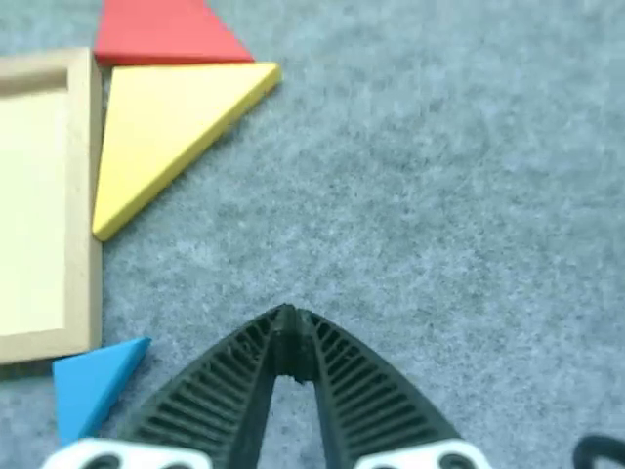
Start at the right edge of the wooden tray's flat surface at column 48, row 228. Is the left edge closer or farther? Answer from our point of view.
farther

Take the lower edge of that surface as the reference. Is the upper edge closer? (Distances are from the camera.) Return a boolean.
false

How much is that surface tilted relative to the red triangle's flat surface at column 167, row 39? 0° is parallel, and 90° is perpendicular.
2°

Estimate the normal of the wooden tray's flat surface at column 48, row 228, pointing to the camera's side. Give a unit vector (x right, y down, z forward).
(-0.10, -0.21, -0.97)

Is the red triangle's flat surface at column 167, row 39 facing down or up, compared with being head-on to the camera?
up

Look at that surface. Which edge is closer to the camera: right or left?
the right edge

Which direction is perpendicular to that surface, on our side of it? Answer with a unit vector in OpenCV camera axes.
(-0.08, -0.24, -0.97)

